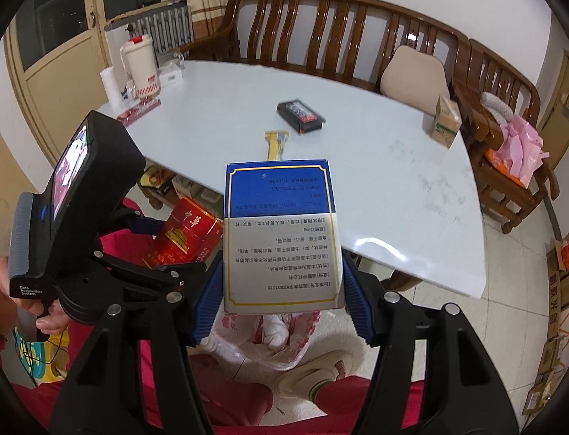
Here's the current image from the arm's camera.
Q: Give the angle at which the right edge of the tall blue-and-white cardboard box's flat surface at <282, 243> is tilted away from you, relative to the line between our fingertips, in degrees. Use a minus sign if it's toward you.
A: 1
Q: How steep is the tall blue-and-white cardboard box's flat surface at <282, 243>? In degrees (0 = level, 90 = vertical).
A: 17°
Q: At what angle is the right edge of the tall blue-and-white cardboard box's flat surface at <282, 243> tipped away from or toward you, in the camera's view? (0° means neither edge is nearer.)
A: 0°
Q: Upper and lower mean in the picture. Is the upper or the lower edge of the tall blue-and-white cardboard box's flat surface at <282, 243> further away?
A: Upper
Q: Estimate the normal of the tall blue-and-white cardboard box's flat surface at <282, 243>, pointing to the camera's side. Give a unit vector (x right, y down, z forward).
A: [0.01, -0.28, -0.96]
